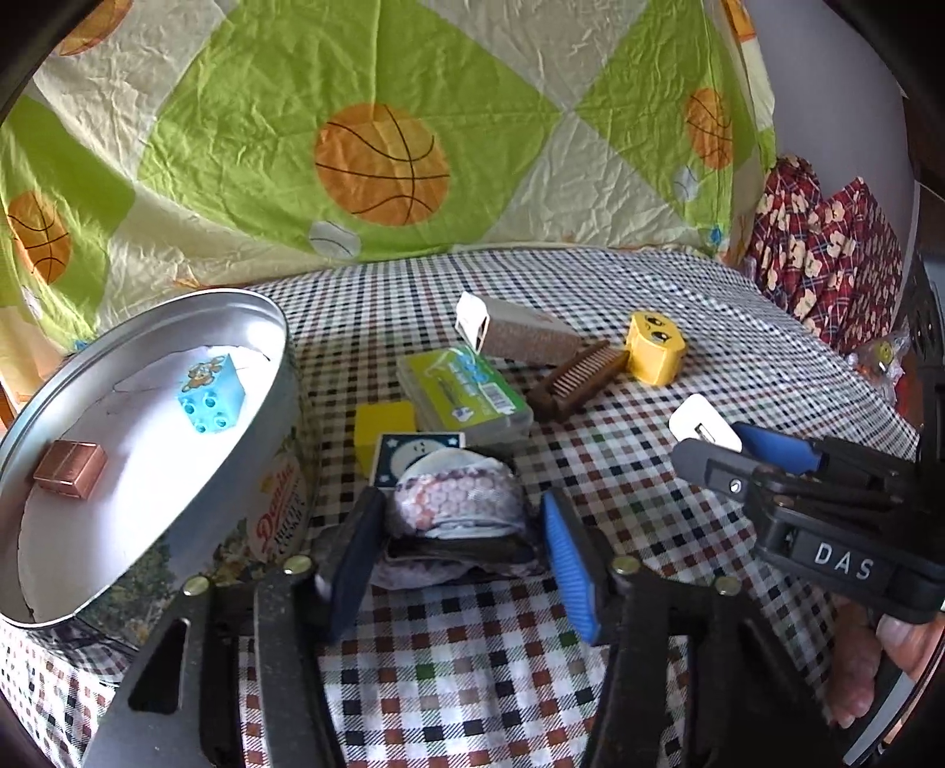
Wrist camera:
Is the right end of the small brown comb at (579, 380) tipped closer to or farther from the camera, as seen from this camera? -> farther from the camera
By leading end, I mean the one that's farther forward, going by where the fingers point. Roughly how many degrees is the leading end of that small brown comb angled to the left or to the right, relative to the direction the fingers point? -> 49 deg to the right
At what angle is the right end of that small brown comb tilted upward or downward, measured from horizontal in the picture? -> 39 deg upward
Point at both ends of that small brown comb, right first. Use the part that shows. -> (622, 344) and (535, 415)
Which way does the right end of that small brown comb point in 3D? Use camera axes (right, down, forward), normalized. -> x=0.70, y=-0.42, z=0.58
